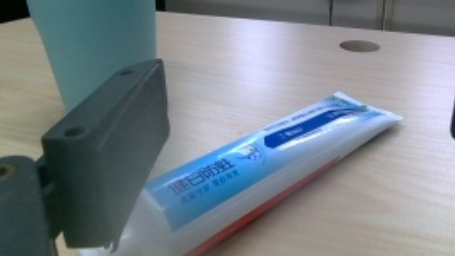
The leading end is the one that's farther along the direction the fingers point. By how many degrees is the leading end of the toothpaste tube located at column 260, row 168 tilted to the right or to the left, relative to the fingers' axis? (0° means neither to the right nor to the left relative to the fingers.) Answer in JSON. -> {"direction": "right", "degrees": 42}
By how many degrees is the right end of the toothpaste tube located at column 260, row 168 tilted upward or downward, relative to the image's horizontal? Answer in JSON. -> {"direction": "up", "degrees": 29}
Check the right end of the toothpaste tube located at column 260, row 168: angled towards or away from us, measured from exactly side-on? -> Away
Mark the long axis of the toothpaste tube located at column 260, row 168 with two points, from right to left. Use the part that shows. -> column 388, row 97 and column 113, row 250
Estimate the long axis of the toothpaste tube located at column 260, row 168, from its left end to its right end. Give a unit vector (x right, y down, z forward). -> (0.75, -0.29, 0.59)
